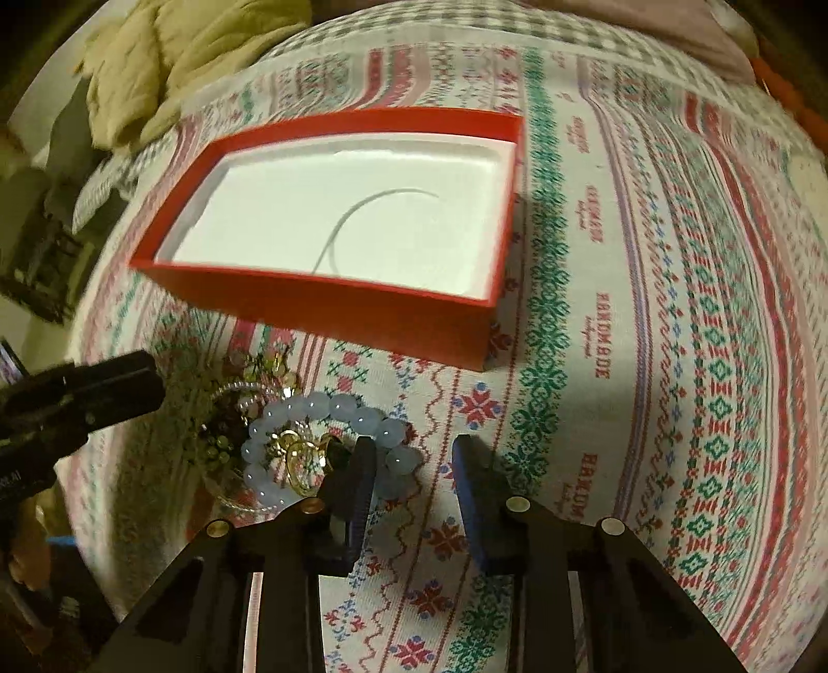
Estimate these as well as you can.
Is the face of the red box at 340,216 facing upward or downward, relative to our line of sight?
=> Up
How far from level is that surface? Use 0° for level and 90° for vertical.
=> 4 degrees
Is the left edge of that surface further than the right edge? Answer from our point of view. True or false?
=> True
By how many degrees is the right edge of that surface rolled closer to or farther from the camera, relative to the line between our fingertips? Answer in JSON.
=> {"direction": "closer", "degrees": 8}
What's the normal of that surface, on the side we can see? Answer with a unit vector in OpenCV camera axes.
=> x=-0.14, y=-0.32, z=-0.94
